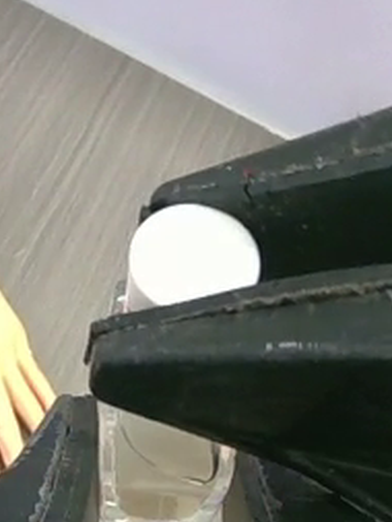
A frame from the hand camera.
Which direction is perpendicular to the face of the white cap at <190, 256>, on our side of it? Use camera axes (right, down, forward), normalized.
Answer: [0.13, -0.35, -0.93]
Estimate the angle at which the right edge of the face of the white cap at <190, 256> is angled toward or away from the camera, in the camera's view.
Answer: 8° away.
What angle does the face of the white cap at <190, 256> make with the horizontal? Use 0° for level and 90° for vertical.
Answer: 15°.
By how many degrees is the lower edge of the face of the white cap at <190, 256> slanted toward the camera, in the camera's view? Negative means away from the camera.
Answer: 21
